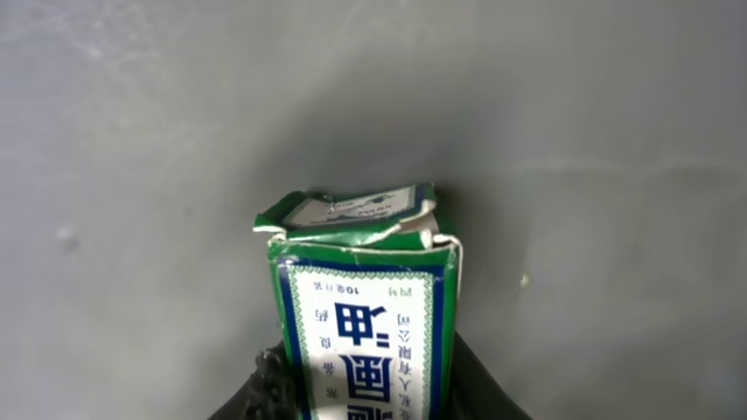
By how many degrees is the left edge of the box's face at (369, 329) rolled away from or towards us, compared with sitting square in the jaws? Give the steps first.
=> Normal (right, down, forward): x=-0.16, y=0.34, z=-0.93
Line between the fingertips: x=1.00, y=0.01, z=0.00
Result: away from us by 9 deg
